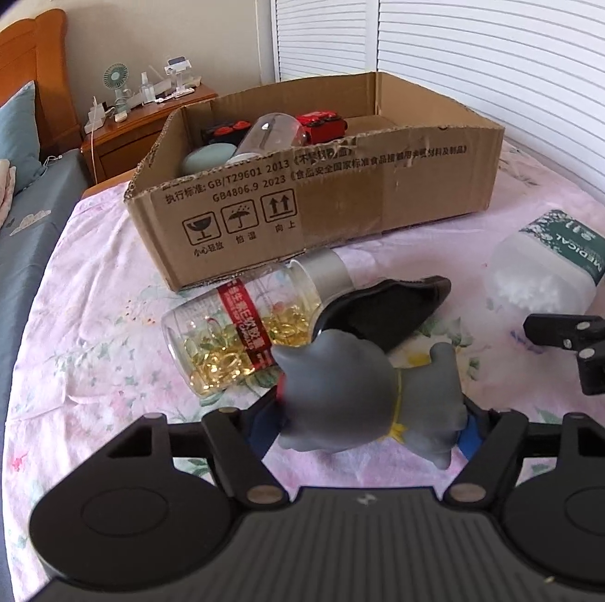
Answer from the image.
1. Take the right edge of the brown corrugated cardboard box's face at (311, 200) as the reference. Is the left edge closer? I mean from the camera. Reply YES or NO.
YES
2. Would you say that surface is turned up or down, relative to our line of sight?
Down.
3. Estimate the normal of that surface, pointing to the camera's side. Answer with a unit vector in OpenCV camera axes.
x=0.25, y=0.69, z=-0.68
